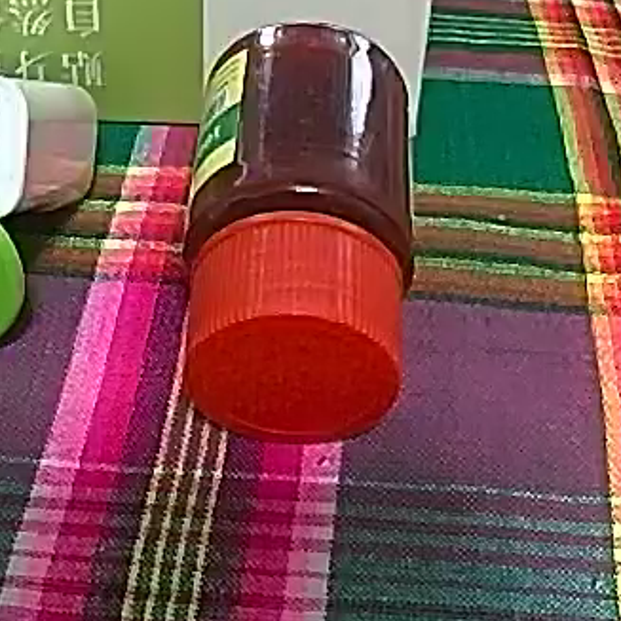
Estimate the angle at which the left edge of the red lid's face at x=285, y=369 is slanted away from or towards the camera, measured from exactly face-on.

3 degrees away.

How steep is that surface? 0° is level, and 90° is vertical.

89 degrees.

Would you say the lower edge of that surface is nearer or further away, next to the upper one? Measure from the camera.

Further away.

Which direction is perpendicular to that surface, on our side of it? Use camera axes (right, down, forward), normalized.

x=-0.02, y=0.69, z=-0.72

